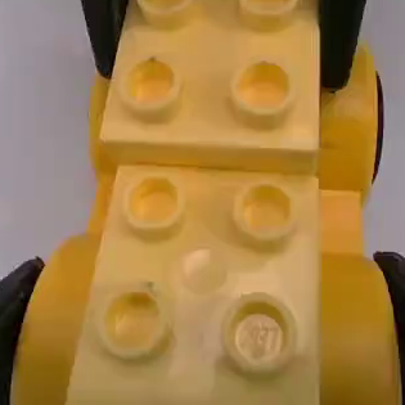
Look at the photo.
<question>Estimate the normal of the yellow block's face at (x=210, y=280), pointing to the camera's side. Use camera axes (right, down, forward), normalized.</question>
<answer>[-0.05, -0.36, -0.93]</answer>
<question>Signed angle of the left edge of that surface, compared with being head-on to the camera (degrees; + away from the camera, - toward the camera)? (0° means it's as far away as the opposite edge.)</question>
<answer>2</answer>
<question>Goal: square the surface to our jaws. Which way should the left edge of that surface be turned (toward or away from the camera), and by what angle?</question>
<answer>turn it 2 degrees toward the camera</answer>
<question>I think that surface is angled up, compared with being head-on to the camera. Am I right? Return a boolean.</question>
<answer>true</answer>
